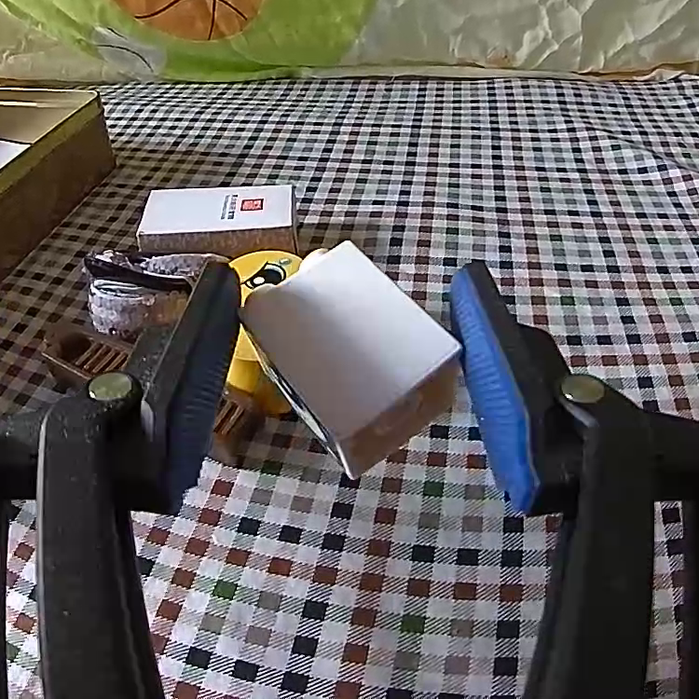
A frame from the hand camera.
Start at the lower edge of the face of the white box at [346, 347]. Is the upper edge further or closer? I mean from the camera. further
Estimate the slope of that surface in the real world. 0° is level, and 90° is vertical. 18°
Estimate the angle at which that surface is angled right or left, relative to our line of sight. 6° left
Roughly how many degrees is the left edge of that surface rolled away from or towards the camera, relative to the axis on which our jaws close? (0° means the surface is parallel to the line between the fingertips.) 6° away
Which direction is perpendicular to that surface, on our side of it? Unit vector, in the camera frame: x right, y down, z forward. [-0.10, -0.42, -0.90]
